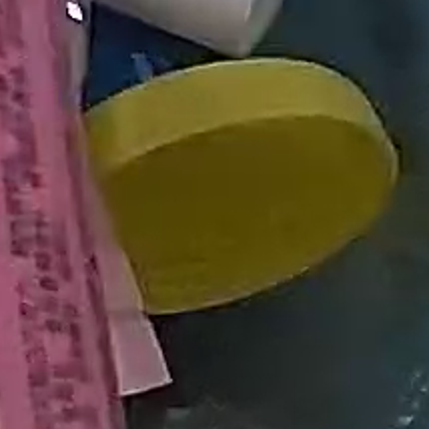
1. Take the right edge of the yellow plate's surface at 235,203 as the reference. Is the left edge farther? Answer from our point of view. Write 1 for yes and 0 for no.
0
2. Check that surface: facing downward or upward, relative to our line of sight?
down
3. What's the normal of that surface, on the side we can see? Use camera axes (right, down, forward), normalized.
(0.16, 0.81, -0.56)
